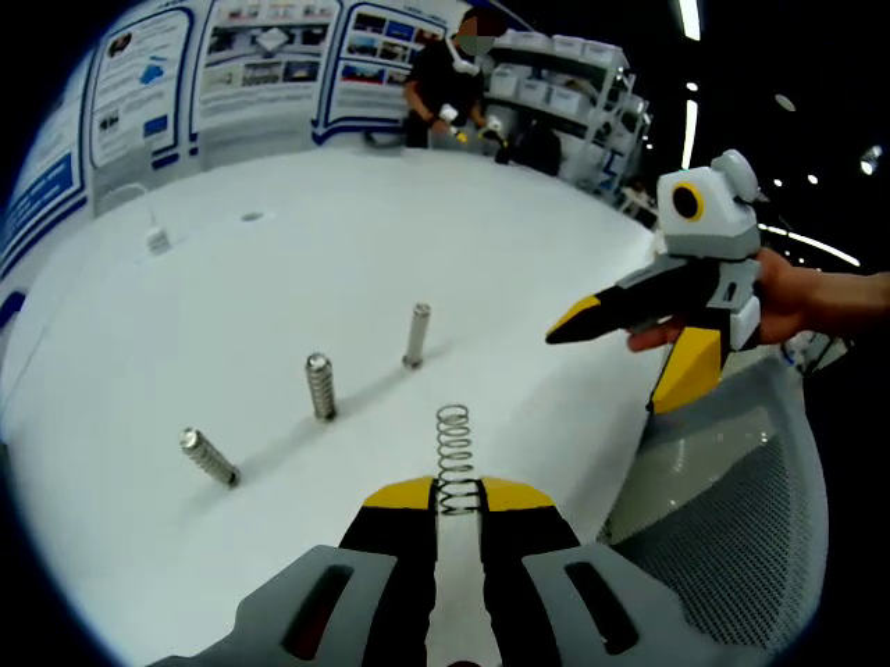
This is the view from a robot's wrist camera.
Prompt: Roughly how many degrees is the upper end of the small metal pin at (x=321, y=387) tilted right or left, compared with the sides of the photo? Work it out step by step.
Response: Ends: upper (x=317, y=353); lower (x=327, y=421)
Result: 9 degrees left

